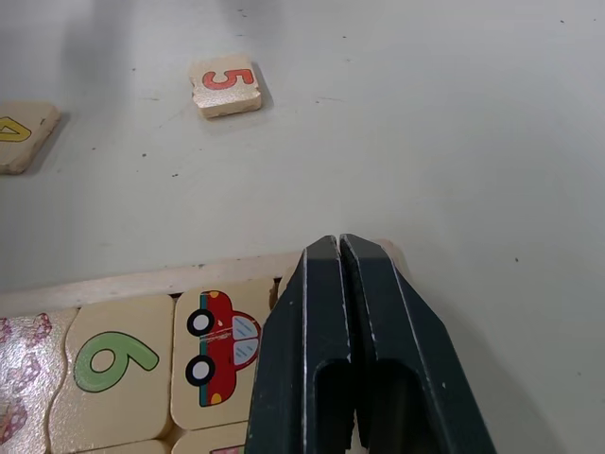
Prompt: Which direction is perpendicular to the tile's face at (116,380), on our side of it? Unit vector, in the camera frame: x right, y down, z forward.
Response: x=-0.06, y=-0.57, z=-0.82

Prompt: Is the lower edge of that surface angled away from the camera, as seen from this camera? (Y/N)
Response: N

